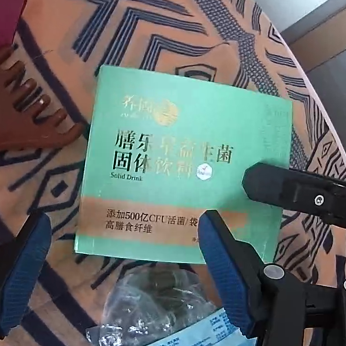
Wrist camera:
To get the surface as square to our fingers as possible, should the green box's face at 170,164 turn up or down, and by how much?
Turn it down by 18 degrees
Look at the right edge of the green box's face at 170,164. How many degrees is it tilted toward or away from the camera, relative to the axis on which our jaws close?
Away by 4 degrees
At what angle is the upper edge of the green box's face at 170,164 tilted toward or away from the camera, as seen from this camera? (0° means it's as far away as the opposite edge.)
Toward by 1 degree
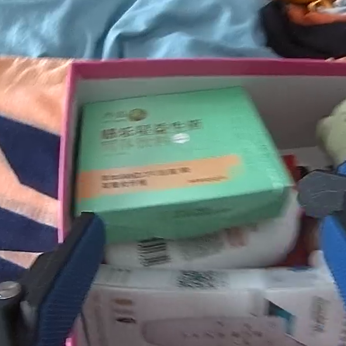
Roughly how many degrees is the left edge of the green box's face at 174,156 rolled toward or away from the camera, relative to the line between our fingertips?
Toward by 2 degrees
